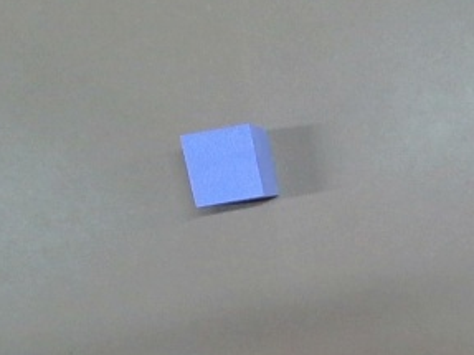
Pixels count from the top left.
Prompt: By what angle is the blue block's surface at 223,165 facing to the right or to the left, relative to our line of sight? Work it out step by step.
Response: Normal (right, down, forward): x=-0.27, y=0.04, z=-0.96
Result: to the left by 17 degrees

